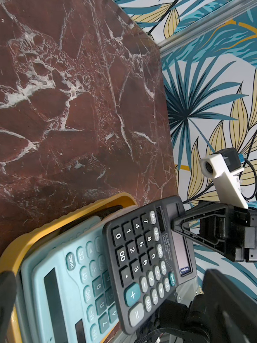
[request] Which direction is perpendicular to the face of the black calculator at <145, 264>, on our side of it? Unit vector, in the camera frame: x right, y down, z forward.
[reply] x=0.70, y=-0.16, z=-0.69
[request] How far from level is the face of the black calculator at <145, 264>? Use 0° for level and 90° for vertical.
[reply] 11 deg
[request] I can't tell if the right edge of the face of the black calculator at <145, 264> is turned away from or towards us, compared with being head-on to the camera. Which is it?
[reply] away from us
